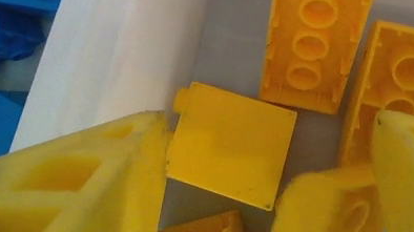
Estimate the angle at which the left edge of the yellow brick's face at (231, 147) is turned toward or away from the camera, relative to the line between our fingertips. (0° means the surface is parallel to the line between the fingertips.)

away by 2 degrees

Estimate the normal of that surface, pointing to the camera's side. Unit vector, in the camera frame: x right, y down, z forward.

[-0.18, 0.02, -0.98]

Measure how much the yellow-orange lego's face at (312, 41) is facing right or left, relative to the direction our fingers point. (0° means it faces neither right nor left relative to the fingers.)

left by 9 degrees

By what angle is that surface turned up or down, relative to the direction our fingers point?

down by 3 degrees

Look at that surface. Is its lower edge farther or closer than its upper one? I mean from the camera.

farther

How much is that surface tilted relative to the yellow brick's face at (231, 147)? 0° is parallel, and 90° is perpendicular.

47 degrees

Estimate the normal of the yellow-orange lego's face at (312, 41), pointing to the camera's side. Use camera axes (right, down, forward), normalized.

[-0.27, 0.73, -0.63]

